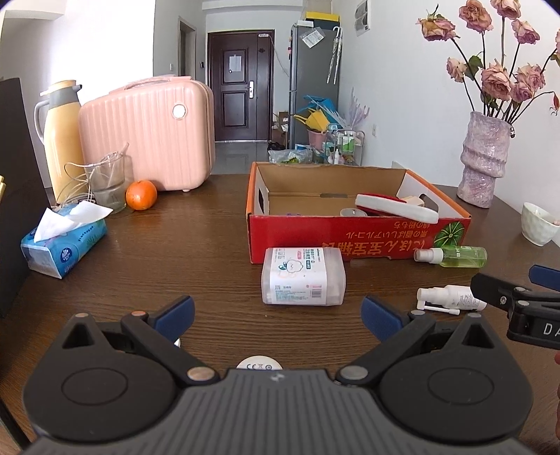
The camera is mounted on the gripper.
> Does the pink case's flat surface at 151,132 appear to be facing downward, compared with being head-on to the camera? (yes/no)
yes
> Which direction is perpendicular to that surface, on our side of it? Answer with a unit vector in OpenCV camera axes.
x=0.09, y=0.50, z=-0.86
